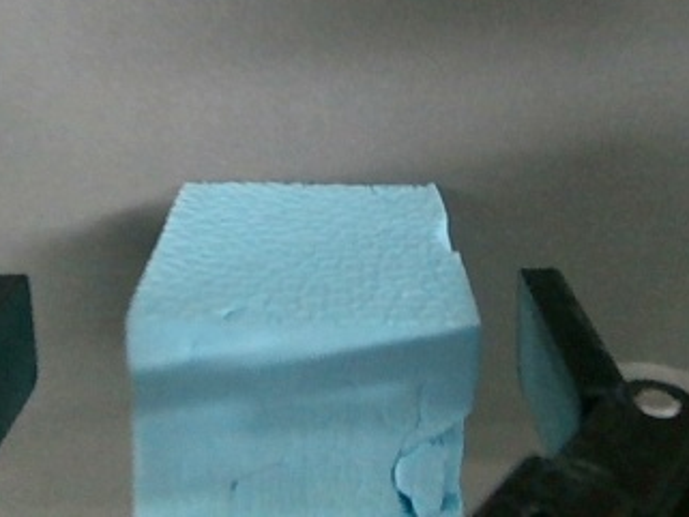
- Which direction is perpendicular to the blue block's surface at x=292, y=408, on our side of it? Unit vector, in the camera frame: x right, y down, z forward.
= (0.03, 0.40, -0.91)
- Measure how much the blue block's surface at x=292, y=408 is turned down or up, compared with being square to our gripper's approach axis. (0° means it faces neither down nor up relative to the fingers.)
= 2° down
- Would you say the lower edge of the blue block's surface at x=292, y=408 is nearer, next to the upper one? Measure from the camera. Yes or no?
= no
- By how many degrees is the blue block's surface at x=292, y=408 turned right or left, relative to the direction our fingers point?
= 1° right
